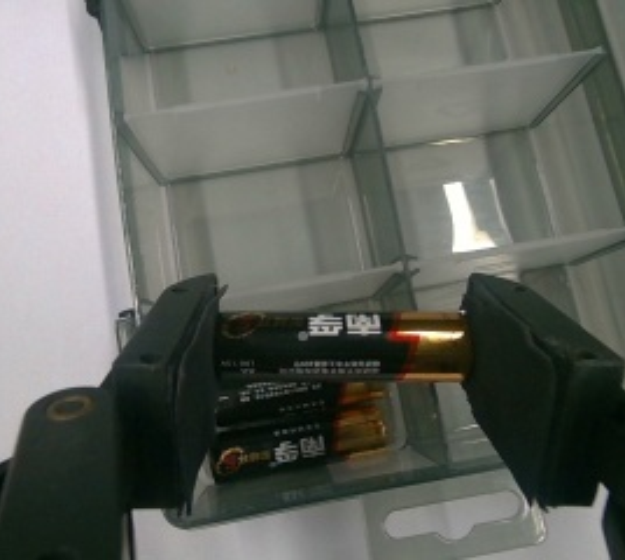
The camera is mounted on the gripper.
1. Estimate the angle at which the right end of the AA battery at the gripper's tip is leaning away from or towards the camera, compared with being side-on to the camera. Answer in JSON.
{"direction": "away", "degrees": 5}
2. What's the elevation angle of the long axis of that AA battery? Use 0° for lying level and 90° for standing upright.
1°.
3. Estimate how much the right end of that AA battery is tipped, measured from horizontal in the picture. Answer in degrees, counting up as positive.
-1
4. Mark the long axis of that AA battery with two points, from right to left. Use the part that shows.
(471, 350) and (215, 346)
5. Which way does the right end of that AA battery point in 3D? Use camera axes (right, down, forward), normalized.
(1.00, 0.02, 0.03)
